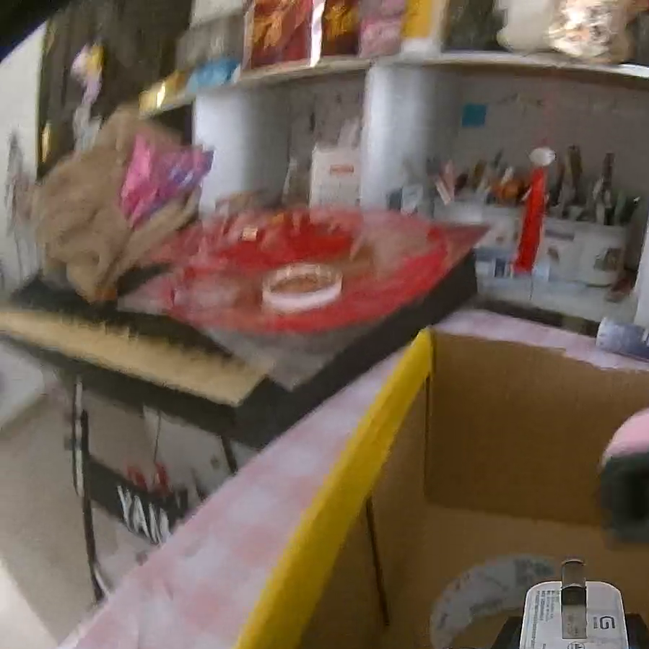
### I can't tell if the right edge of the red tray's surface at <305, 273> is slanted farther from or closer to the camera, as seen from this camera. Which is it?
Closer to the camera.

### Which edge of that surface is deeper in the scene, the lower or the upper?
The upper edge.

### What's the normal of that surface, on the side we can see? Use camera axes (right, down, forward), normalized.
x=-0.12, y=-0.87, z=-0.48

